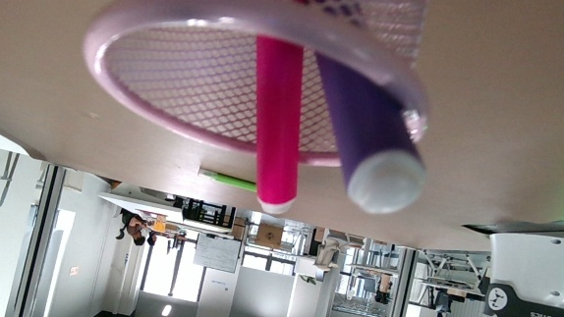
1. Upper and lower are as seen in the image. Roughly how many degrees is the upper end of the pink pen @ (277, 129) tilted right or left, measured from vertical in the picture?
Right by 1°.
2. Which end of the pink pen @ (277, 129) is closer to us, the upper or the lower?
Upper.
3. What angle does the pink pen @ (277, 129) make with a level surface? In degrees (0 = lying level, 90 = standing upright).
56°.
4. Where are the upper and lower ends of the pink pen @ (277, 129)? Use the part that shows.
(279, 36) and (275, 213)
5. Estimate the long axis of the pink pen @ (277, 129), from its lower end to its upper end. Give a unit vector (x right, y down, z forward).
(0.02, -0.95, -0.30)
